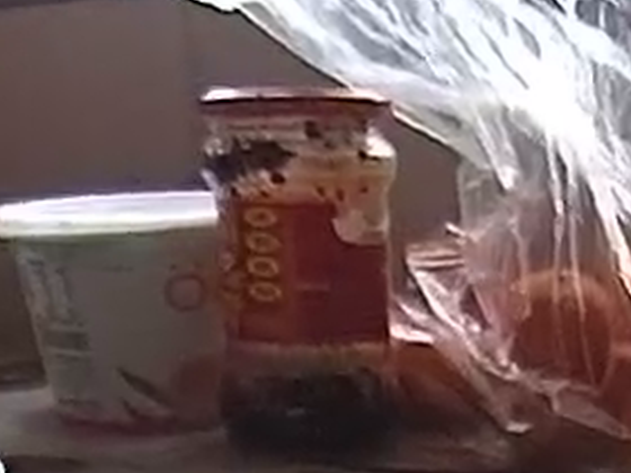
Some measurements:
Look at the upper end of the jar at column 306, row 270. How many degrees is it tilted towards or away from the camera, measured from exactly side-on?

7 degrees towards the camera

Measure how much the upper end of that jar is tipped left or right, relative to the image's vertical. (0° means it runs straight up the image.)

2 degrees left

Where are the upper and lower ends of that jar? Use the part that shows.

column 297, row 88 and column 312, row 453

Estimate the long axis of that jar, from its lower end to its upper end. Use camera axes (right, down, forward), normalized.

[-0.01, -1.00, -0.10]

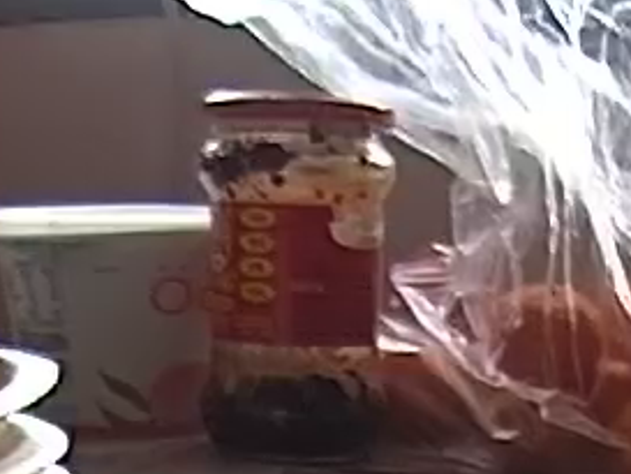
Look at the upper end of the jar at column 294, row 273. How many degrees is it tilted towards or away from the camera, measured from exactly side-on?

5 degrees towards the camera

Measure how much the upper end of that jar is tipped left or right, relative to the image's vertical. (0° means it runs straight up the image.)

4 degrees right

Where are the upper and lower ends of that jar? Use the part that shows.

column 305, row 93 and column 282, row 455

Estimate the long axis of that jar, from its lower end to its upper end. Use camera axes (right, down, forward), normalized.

[0.08, -1.00, -0.06]

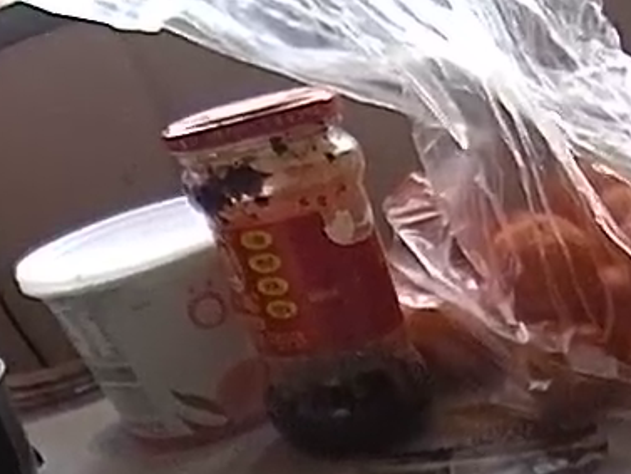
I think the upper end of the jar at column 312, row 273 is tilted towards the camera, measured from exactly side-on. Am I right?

Yep

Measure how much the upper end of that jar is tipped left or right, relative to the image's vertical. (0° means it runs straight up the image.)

20 degrees left

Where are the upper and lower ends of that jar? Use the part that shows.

column 243, row 100 and column 370, row 451

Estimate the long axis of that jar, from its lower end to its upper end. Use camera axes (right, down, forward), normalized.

[-0.28, -0.93, -0.22]

